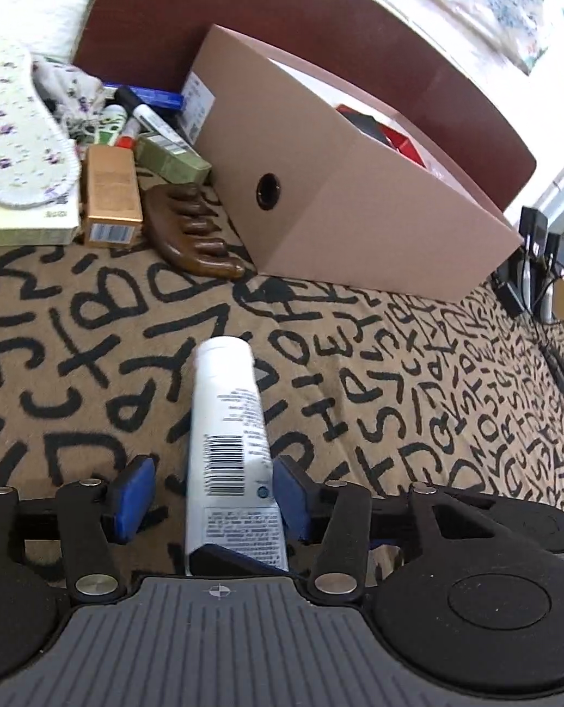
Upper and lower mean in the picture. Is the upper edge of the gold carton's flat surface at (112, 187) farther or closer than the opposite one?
Farther.
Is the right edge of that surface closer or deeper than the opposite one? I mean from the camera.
Deeper.
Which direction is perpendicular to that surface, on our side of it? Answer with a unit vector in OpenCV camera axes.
(0.50, -0.50, -0.71)
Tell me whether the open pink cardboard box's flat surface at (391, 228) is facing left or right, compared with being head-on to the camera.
Right.
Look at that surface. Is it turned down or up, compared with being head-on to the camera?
Down.
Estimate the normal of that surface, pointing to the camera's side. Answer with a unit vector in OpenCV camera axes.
(0.36, 0.84, -0.41)
